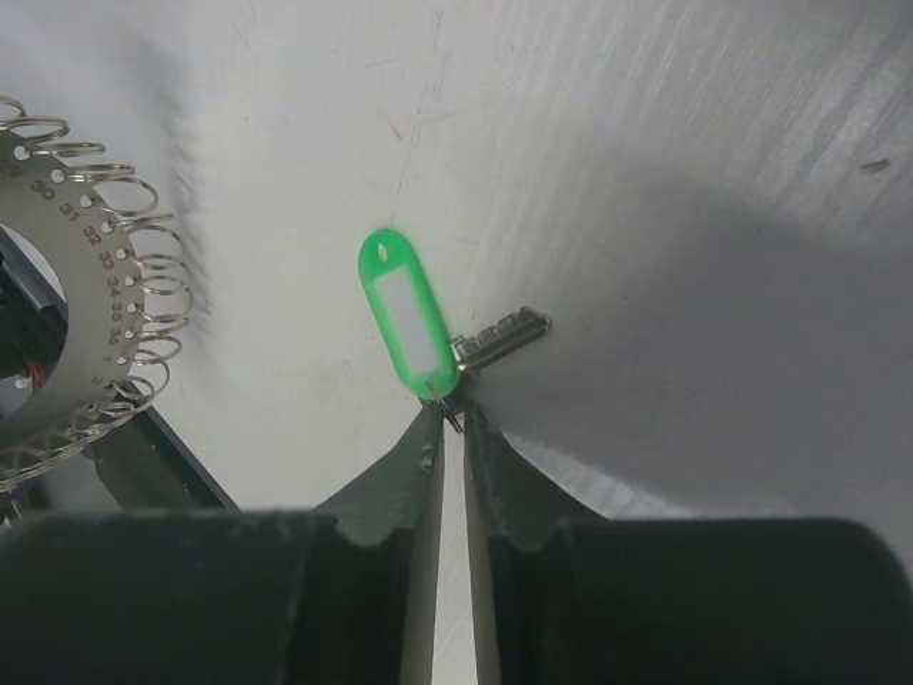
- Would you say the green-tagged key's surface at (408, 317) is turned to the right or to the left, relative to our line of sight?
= left
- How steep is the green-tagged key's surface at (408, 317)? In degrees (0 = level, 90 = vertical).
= 6°
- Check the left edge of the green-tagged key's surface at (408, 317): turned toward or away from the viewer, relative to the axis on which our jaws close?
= away
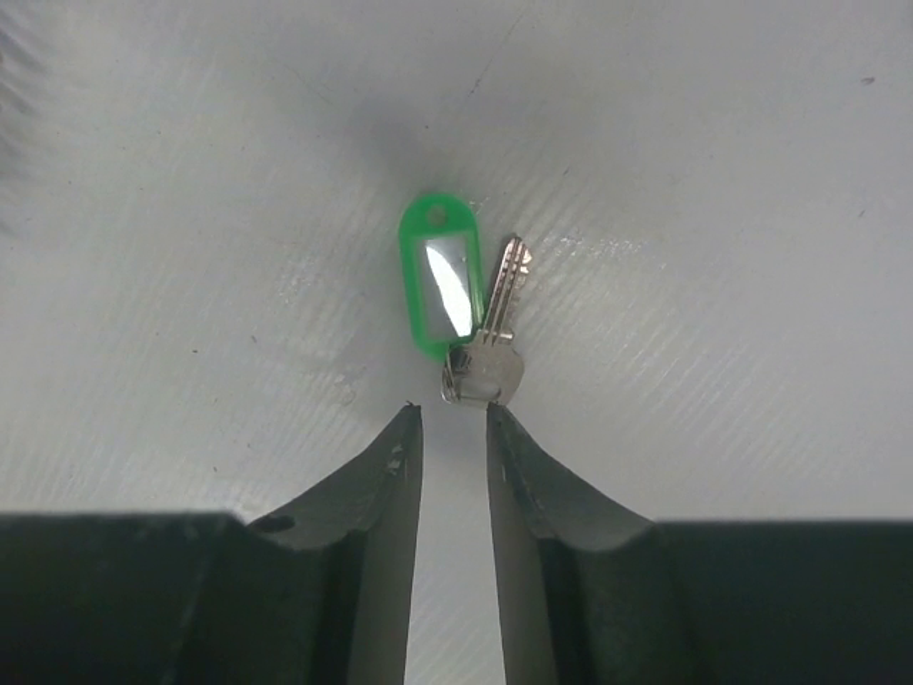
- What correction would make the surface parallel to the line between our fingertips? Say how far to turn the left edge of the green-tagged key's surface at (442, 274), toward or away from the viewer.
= turn it 3° away from the viewer
